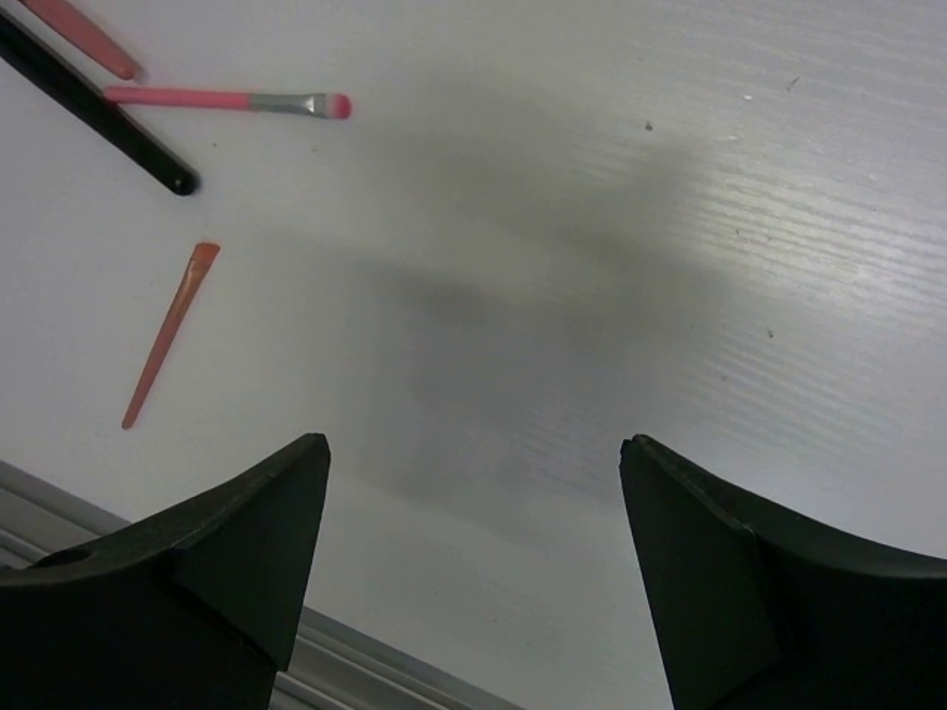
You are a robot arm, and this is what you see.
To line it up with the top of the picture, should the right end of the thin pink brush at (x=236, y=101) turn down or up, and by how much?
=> Turn it up by 3°
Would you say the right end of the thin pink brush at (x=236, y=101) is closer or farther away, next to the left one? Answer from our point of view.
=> Closer
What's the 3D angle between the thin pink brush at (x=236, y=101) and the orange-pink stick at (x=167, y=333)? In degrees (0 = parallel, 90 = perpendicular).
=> 60°
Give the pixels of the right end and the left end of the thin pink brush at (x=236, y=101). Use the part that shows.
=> (x=351, y=107) and (x=104, y=93)
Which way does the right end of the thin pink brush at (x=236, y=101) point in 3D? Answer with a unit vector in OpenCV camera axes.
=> x=0.96, y=0.15, z=-0.24
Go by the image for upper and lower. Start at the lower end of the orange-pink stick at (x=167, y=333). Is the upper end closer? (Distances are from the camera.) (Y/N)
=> Y
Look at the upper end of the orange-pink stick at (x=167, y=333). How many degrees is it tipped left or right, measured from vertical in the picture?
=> Right by 25°
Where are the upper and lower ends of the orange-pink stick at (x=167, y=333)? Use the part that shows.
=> (x=209, y=242) and (x=124, y=428)
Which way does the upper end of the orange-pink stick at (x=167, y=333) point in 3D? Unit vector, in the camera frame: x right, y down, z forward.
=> x=0.55, y=-0.75, z=-0.37
